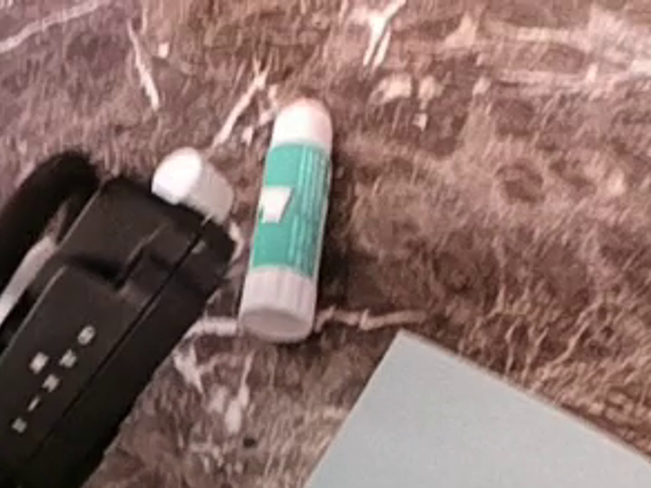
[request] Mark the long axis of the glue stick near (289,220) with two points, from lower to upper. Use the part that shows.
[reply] (270,340) and (305,99)
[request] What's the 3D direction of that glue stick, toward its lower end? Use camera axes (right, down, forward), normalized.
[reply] (-0.12, 0.84, -0.54)
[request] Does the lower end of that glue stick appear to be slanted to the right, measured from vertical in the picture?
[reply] nope
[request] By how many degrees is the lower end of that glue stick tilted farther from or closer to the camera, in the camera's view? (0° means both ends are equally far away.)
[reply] closer by 35°
